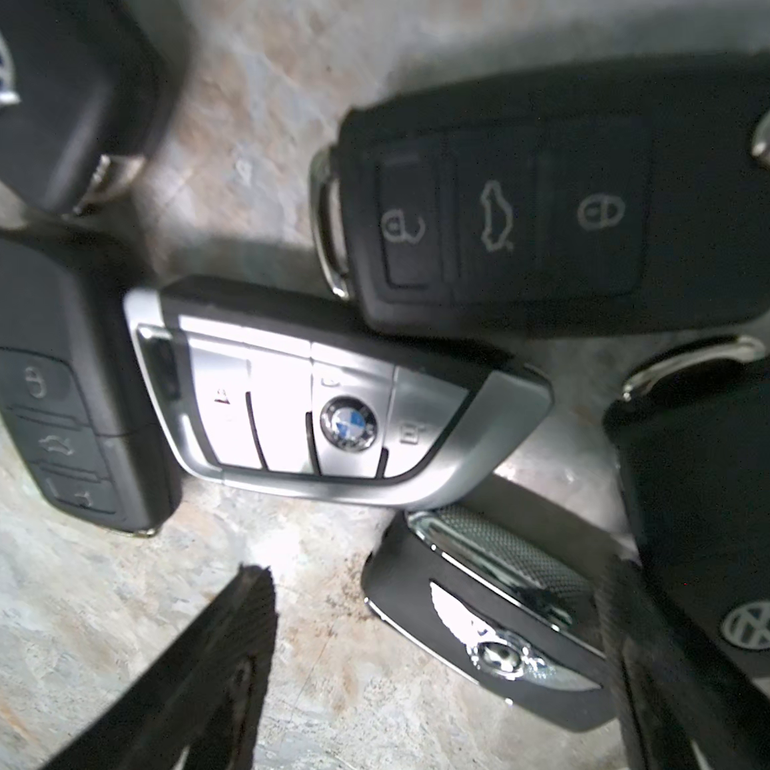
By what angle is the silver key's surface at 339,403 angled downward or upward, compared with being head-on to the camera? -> 25° down.
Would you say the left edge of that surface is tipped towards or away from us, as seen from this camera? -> Away.
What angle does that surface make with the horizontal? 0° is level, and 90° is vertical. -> 1°.
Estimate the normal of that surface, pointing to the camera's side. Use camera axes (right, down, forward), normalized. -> x=-0.20, y=0.36, z=-0.91
